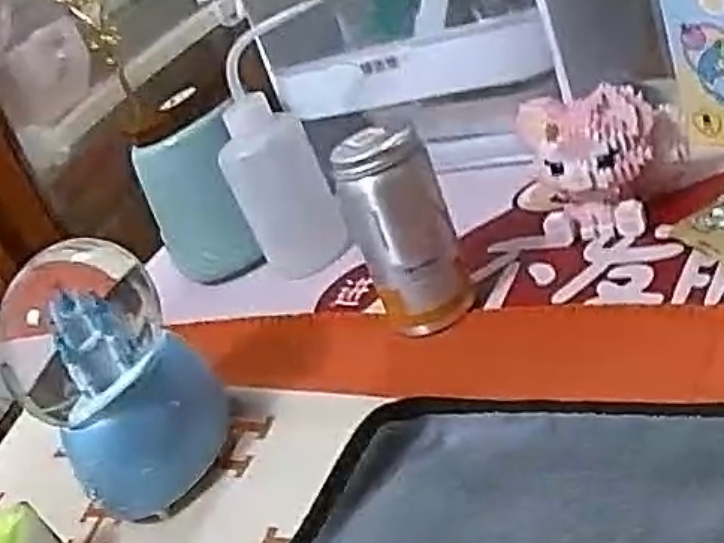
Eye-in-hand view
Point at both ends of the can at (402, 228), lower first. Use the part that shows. (445, 326) and (360, 128)
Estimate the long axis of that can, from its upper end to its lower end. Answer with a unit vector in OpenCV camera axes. [0.43, 0.84, 0.33]
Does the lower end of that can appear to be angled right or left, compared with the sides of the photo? Right
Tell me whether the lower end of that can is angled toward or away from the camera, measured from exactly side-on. Away from the camera
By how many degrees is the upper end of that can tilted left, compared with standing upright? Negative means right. 0
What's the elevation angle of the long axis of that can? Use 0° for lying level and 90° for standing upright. 82 degrees
